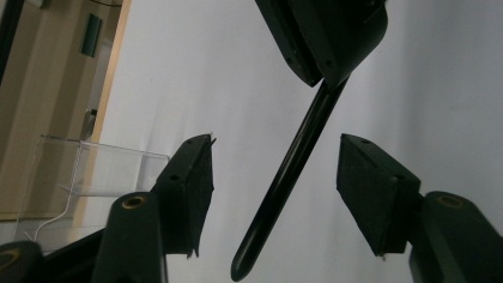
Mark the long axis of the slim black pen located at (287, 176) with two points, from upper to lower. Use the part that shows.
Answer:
(337, 75) and (233, 281)
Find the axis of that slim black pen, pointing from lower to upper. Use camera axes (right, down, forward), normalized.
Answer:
(0.44, -0.90, -0.05)
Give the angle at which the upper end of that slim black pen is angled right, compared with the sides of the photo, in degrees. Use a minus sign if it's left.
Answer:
27
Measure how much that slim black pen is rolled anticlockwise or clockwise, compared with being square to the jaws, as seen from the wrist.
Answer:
clockwise by 27°
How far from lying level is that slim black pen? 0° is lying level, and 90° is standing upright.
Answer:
4°
